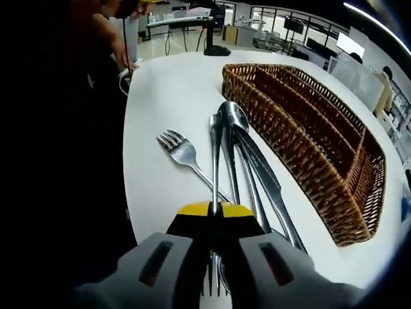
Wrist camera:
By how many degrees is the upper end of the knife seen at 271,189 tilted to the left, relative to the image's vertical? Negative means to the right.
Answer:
26
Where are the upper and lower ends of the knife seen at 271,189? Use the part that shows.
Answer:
236,123 and 299,255
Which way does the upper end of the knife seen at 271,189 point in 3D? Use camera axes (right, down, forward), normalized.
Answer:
(-0.28, -0.81, 0.51)
